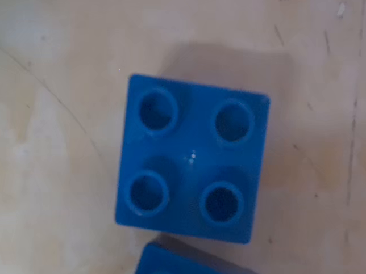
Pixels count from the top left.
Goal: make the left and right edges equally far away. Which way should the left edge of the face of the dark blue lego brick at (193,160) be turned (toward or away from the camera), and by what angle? turn it 5 deg toward the camera
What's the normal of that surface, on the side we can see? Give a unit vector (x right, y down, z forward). (-0.12, -0.12, -0.99)
